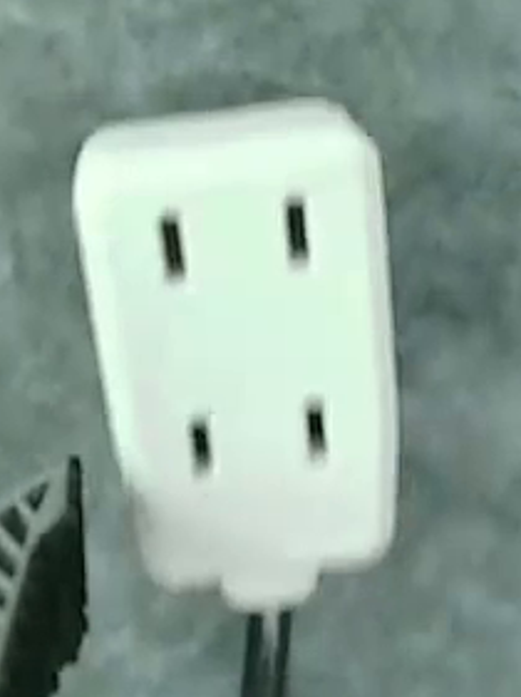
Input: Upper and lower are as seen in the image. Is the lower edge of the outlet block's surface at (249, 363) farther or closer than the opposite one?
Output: farther
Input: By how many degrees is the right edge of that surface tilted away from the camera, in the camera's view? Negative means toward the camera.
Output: 5
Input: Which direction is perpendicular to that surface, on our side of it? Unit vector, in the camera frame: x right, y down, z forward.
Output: (0.09, 0.37, -0.92)
